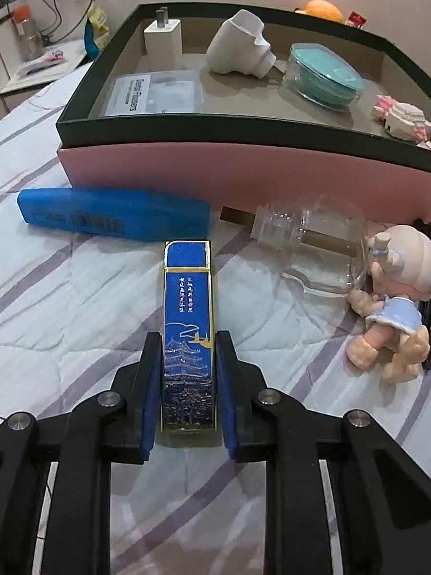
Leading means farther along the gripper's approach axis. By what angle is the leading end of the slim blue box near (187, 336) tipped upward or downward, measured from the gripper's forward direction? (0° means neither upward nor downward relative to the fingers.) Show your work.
Ends: upper (187, 239); lower (187, 432)
Axis, lower to upper (right, down, forward): [-0.04, -0.94, 0.33]
Fingers: [-0.11, -0.34, 0.93]
Result: 51° upward

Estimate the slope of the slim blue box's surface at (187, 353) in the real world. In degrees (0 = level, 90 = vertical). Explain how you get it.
Normal (right, down, forward): [0.03, -0.33, -0.94]
Up: [0.08, -0.41, -0.91]
Result: 6°

